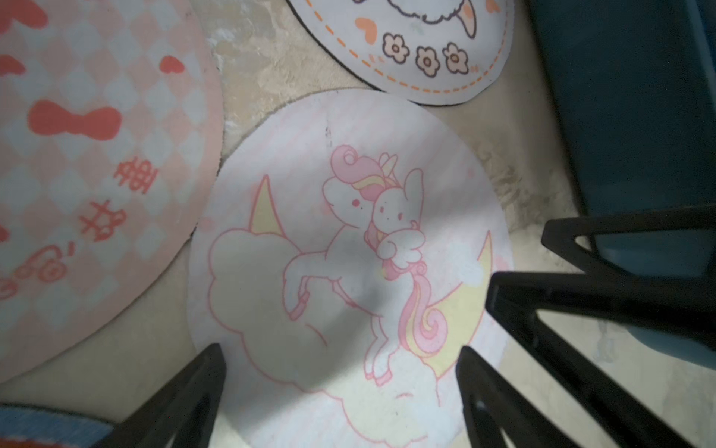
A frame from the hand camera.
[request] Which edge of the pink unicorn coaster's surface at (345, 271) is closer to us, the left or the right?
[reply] The left edge
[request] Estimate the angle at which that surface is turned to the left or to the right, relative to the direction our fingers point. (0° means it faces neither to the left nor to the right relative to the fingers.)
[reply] To the right by 25°
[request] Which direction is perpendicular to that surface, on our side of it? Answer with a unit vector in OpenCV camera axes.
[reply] x=0.41, y=-0.07, z=-0.91
